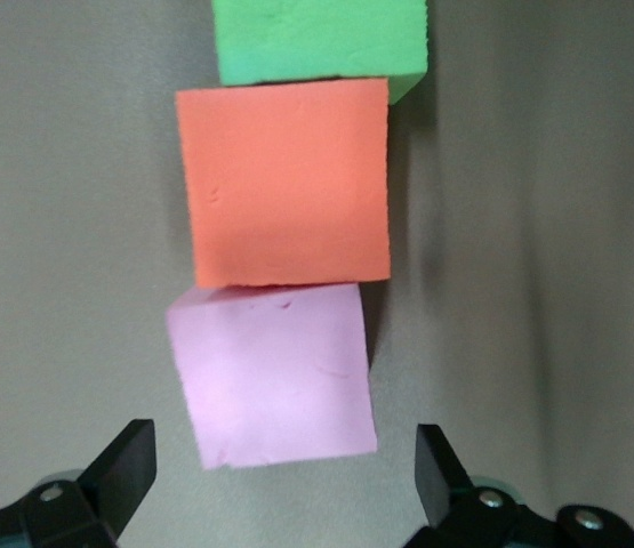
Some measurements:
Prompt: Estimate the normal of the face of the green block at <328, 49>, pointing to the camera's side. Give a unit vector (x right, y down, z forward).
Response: (0.01, 0.23, -0.97)

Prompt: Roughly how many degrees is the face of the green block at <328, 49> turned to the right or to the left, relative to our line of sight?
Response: 2° right.

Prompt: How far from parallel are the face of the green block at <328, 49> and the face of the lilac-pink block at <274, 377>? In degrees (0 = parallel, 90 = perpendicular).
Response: 1°.

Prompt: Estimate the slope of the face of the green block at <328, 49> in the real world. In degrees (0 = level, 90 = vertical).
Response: 1°.

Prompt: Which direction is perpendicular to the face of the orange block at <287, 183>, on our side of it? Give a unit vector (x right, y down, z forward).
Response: (0.01, 0.22, -0.98)

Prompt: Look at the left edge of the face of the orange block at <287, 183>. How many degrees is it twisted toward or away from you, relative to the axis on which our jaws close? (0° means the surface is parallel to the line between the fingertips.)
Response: 0°.

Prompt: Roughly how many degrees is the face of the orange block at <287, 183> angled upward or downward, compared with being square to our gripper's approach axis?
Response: 8° down.

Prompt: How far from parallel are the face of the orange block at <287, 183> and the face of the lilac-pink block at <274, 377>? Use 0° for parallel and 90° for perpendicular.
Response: 0°.

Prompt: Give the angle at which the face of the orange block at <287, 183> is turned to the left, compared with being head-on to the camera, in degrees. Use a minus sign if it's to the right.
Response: 3

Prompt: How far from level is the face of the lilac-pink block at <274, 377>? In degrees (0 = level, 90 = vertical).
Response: 1°.

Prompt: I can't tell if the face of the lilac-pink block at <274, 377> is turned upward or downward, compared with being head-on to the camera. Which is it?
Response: Down.

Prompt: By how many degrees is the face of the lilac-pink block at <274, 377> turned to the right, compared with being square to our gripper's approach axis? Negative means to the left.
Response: 0

